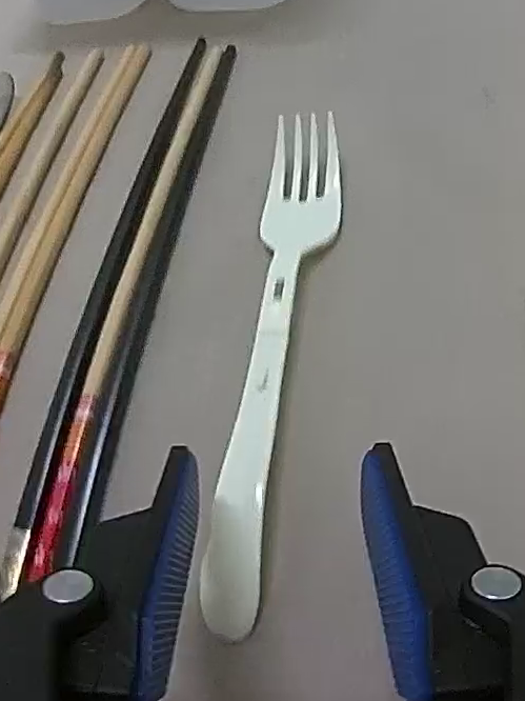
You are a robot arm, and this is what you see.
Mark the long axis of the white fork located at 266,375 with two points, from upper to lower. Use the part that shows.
318,111 and 213,638

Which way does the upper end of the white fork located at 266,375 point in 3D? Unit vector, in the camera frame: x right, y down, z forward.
(0.18, -0.88, 0.44)

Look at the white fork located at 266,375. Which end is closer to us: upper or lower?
the lower end

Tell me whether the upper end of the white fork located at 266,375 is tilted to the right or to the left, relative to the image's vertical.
to the right

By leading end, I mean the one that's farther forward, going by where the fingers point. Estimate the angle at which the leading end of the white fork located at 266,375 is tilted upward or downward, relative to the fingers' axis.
44° upward

